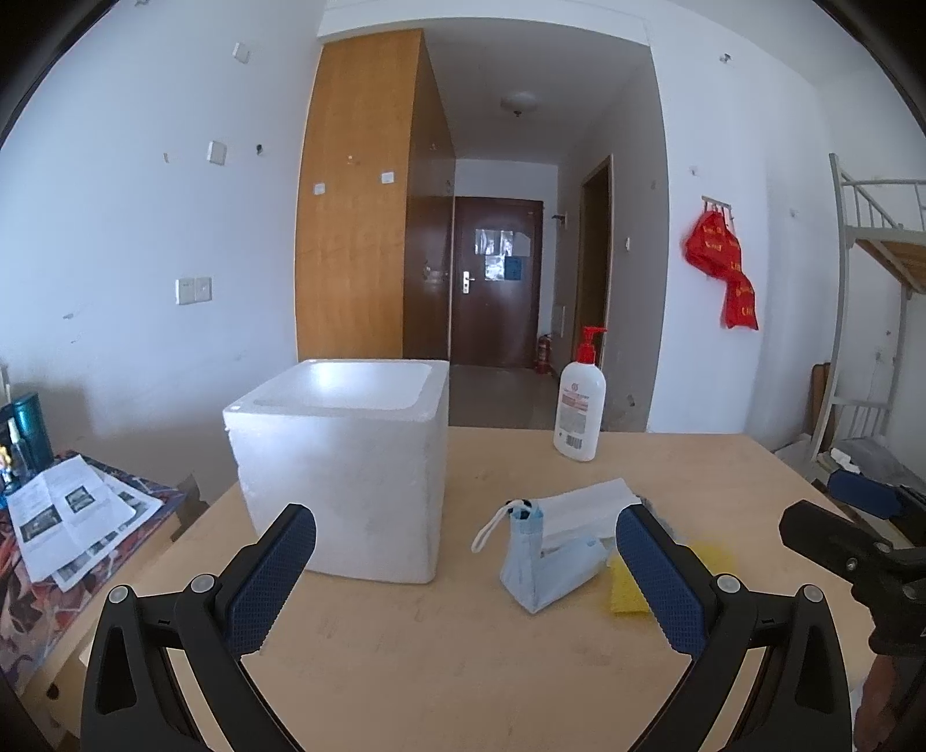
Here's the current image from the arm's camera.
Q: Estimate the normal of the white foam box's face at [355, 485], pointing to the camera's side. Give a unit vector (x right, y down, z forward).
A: x=-0.03, y=0.25, z=-0.97
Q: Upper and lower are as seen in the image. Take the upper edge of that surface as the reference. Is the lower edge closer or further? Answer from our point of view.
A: further
